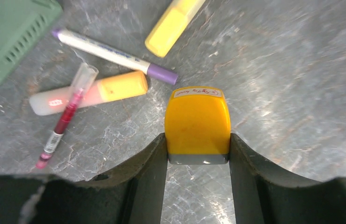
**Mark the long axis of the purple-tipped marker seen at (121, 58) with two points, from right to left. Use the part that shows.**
(176, 79) and (51, 31)

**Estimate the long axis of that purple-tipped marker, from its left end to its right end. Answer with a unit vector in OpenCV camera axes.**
x=0.94, y=0.34, z=0.04

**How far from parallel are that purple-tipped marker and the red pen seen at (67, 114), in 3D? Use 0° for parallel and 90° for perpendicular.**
76°

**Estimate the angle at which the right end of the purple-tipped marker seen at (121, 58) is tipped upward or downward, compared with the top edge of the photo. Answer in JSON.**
{"direction": "down", "degrees": 21}

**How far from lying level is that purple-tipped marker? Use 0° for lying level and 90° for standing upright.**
0°

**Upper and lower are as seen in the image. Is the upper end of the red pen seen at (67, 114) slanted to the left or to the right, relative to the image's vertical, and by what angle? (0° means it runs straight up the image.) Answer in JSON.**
{"direction": "right", "degrees": 27}

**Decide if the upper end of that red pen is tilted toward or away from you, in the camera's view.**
toward

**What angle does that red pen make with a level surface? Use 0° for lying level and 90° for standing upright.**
9°

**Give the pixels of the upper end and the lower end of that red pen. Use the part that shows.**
(91, 65) and (40, 168)

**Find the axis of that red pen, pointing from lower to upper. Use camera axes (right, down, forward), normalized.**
x=0.54, y=-0.73, z=-0.42

